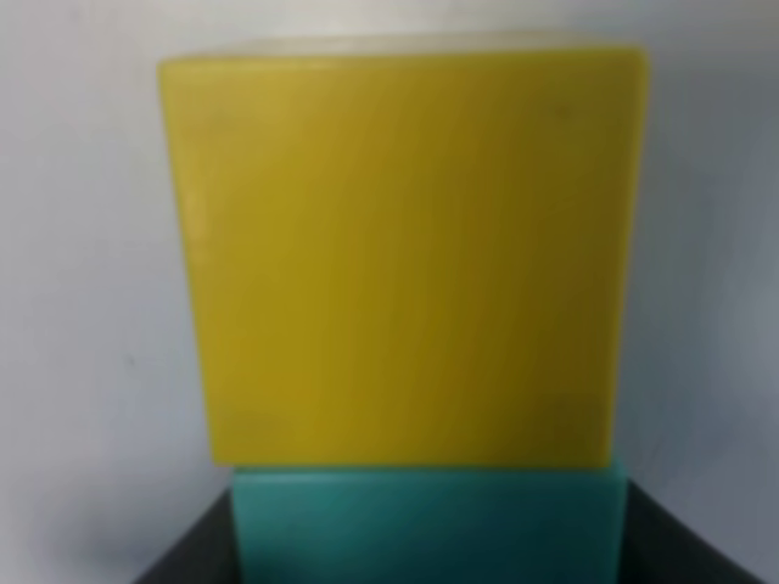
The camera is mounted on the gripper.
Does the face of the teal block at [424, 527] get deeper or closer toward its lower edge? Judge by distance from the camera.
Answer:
deeper
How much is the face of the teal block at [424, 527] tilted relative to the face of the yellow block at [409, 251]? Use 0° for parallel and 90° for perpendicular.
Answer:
1 degree
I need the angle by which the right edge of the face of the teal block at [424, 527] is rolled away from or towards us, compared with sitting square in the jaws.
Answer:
towards by 2 degrees
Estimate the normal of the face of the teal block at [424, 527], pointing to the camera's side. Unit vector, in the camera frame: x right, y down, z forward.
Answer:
[-0.03, 0.33, -0.94]
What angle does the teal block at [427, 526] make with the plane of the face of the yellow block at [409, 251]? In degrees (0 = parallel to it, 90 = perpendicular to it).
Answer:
1 degree
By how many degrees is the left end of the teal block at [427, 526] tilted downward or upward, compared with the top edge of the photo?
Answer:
up by 1 degree
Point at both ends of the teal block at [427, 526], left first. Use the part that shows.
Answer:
[230, 525] and [631, 529]
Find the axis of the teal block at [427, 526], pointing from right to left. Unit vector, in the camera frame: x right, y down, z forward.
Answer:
[-1.00, 0.00, 0.03]
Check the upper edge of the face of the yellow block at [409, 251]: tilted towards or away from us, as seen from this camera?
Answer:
towards
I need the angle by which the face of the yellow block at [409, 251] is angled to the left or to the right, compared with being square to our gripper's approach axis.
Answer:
left by 1 degree
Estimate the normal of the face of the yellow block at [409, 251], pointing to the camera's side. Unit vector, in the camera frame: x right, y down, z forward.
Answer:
[-0.01, 0.35, -0.94]
